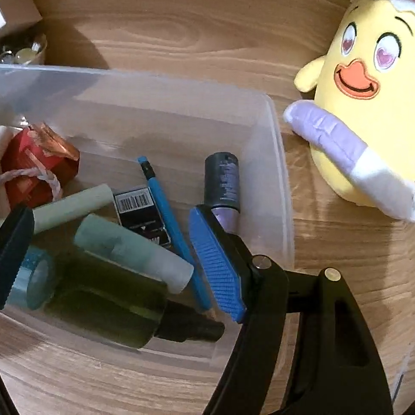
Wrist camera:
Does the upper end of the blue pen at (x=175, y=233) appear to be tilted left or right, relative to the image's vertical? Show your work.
Ends: upper (x=140, y=156); lower (x=208, y=309)
Result: left
